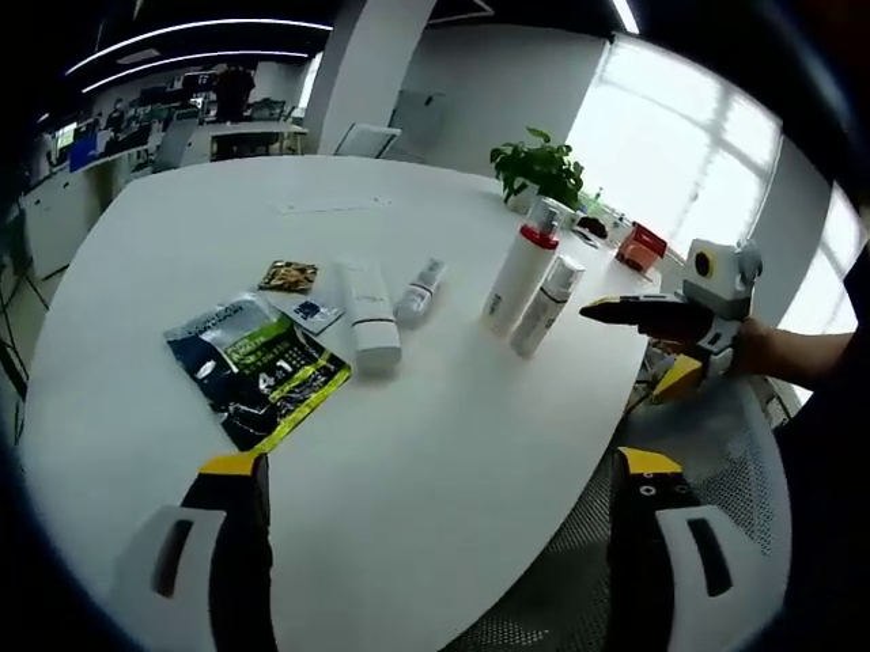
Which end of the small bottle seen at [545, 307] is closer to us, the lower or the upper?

The upper end

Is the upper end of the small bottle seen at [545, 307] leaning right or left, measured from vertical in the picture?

Right

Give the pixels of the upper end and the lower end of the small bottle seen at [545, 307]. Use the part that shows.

[571, 259] and [517, 353]

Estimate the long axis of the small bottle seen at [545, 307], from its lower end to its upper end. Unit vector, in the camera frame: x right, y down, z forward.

[0.29, -0.76, -0.58]

